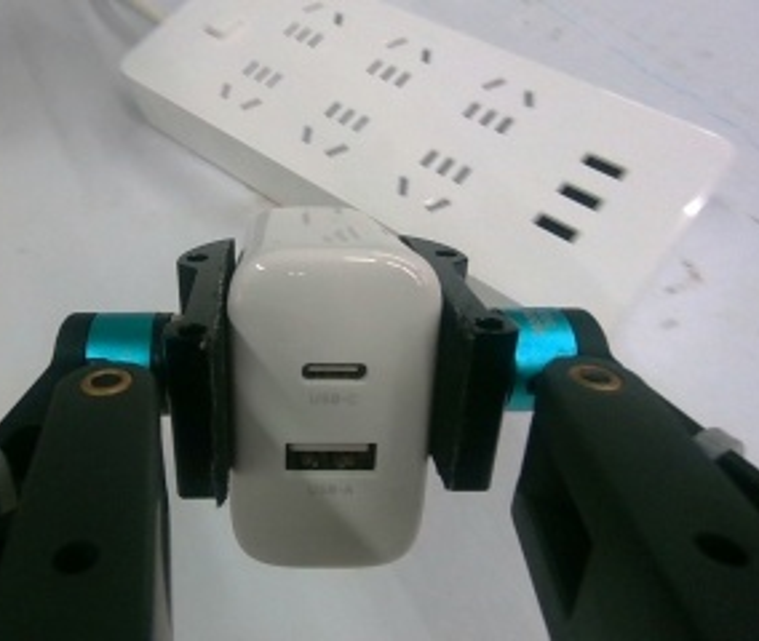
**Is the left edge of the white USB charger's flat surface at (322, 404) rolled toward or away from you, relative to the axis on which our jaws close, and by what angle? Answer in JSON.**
{"direction": "away", "degrees": 3}

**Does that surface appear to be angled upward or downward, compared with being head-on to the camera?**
Down

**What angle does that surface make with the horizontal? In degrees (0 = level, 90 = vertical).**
41 deg

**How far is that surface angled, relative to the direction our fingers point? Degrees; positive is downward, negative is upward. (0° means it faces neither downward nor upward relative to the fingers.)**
-3

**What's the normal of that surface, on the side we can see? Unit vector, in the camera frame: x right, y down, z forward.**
(0.13, 0.26, -0.96)

